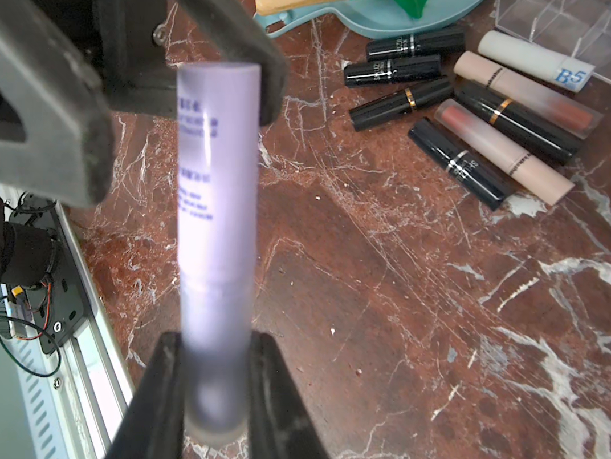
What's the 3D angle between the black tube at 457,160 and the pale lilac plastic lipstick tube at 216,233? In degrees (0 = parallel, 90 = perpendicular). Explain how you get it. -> Ends: right 505,201; left 414,124
Axis, left to right (right, down, forward): (0.59, 0.74, -0.32)
Other ends: upper 217,63; lower 214,444
Other axis, lower to upper: (0.08, -0.91, -0.42)
Result: 60 degrees
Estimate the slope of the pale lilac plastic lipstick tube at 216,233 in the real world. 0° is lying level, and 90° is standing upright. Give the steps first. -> Ends: upper 217,63; lower 214,444
Axis, lower to upper (right, down, forward): (0.08, -0.91, -0.42)
Up: (-0.30, -0.17, -0.94)
Result: 31 degrees
